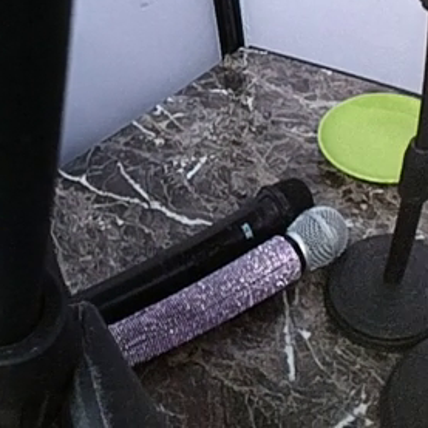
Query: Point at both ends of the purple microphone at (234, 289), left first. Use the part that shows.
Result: (118, 347) and (344, 220)
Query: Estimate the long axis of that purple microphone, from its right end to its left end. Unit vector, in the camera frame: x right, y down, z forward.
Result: (-0.86, 0.44, -0.27)
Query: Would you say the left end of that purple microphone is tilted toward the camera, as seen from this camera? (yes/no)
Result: yes
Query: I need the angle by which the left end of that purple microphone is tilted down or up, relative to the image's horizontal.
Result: down by 29°
